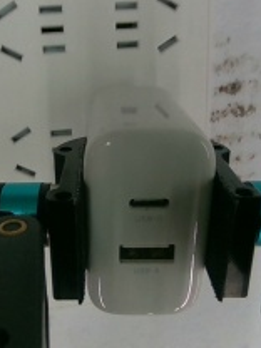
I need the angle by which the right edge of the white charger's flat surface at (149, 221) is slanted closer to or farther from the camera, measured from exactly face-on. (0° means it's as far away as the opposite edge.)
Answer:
10° farther from the camera
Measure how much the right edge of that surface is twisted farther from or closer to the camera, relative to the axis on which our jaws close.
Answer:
1° farther from the camera
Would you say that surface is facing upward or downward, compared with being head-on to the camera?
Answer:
downward
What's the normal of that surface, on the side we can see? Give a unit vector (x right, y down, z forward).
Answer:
(0.11, 0.35, -0.93)
